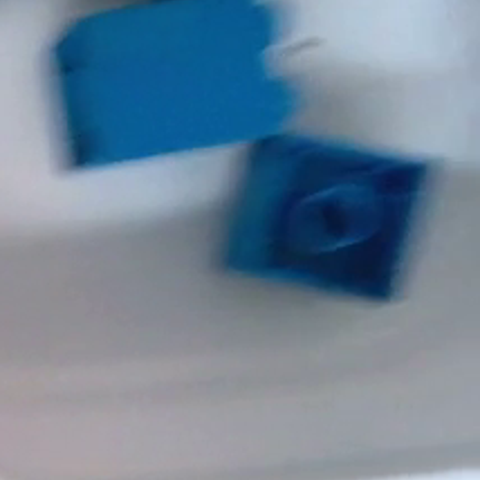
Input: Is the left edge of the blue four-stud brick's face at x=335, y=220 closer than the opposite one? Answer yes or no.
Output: yes
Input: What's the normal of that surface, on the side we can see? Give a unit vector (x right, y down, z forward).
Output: (0.33, 0.03, -0.94)
